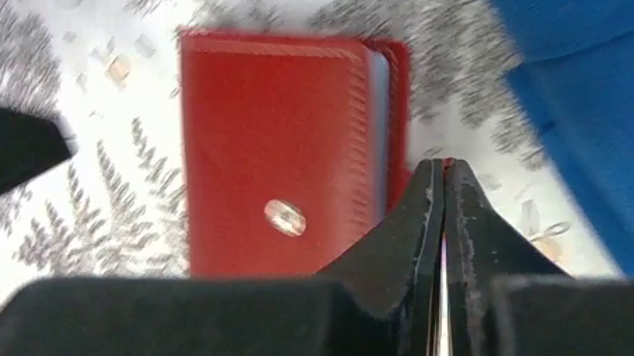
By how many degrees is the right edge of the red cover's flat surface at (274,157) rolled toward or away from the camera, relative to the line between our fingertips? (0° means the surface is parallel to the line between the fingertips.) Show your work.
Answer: Normal (right, down, forward): [-0.45, 0.29, -0.84]
Line between the fingertips: [0.98, 0.01, -0.22]
Result: 15° toward.
